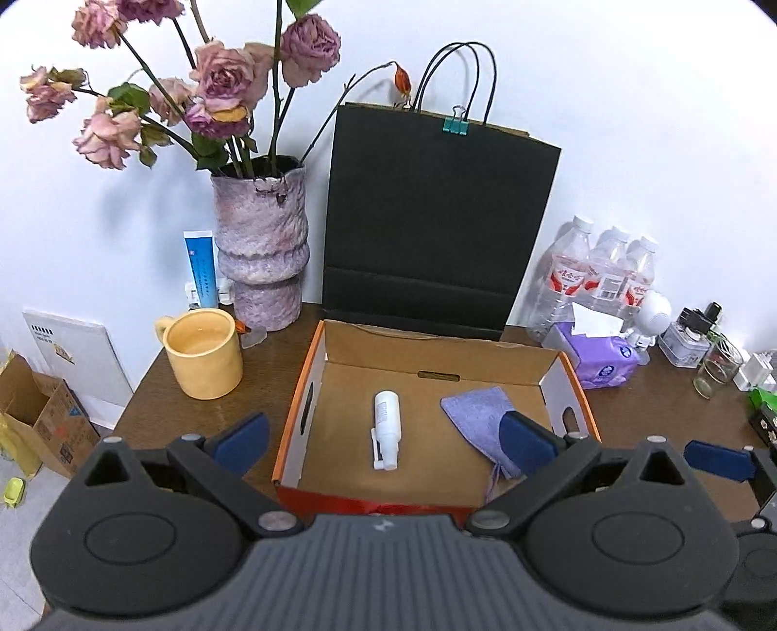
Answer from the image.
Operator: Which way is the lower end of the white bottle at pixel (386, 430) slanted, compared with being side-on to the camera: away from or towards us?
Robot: towards
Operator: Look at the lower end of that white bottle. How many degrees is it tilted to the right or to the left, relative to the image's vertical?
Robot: 2 deg left
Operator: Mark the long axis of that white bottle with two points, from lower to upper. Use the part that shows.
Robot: (385, 470) and (387, 390)
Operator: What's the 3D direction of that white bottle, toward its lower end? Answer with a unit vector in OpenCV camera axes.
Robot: (-0.02, 0.74, -0.67)
